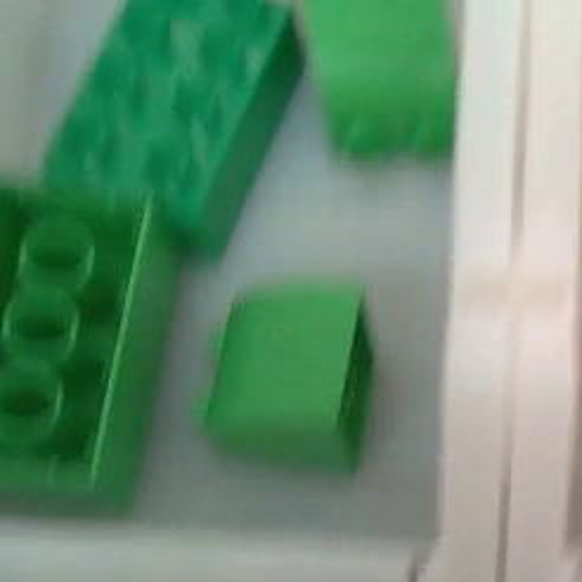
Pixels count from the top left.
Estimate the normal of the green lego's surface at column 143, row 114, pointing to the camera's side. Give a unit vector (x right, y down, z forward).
(-0.02, -0.46, -0.89)
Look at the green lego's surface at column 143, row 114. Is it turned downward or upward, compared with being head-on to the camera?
up
